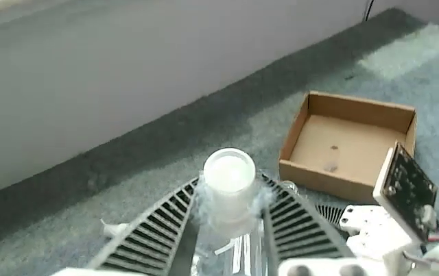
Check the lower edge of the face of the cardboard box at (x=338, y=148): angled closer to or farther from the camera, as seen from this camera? closer to the camera
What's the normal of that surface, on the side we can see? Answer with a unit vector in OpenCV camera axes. [-0.16, -0.67, -0.72]
